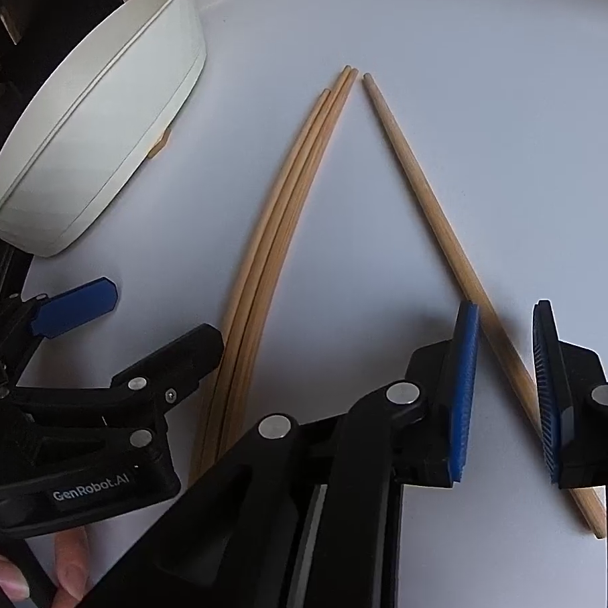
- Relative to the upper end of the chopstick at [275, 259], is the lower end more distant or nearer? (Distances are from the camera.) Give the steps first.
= Ends: lower [228, 458]; upper [355, 70]
Axis, upper to lower (right, down, forward): x=-0.27, y=0.93, z=-0.26
Result: Nearer.
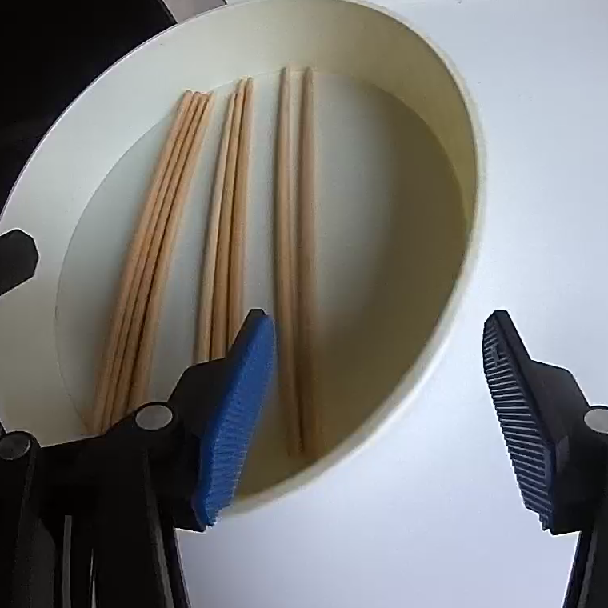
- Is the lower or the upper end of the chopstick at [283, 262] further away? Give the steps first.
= Ends: upper [284, 67]; lower [293, 455]
Axis, lower to upper (right, down, forward): x=-0.04, y=-0.93, z=0.37
Result: Upper.
